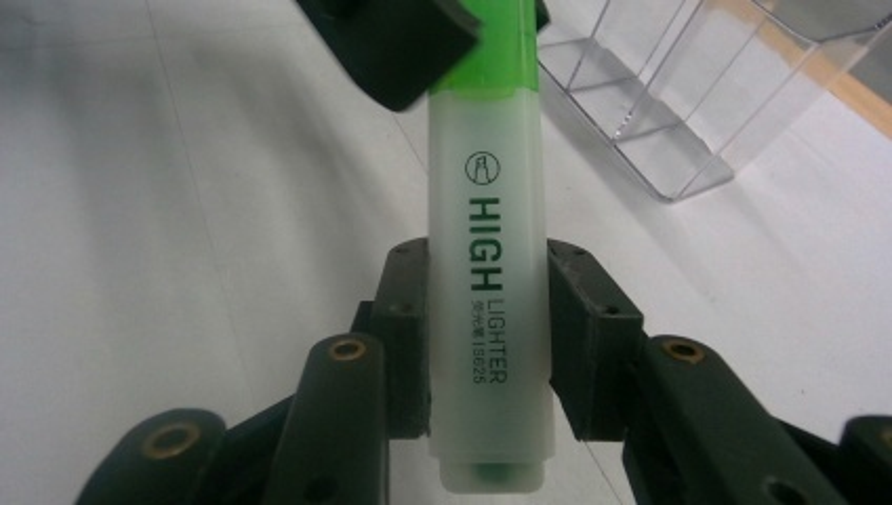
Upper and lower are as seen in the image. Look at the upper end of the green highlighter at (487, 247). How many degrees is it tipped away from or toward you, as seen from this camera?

Toward by 1°.

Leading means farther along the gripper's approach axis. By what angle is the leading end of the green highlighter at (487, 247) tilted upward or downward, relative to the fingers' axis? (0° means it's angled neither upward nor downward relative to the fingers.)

Up by 73°.

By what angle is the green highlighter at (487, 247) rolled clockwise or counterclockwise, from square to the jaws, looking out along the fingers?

CCW by 1°.

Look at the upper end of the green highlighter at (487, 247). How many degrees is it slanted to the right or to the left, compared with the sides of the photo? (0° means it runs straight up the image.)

0°.

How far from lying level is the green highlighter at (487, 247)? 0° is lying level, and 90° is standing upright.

34°.

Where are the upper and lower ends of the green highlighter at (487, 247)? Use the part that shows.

(486, 0) and (488, 493)

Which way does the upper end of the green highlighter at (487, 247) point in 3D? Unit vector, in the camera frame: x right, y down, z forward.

[0.00, -1.00, -0.02]

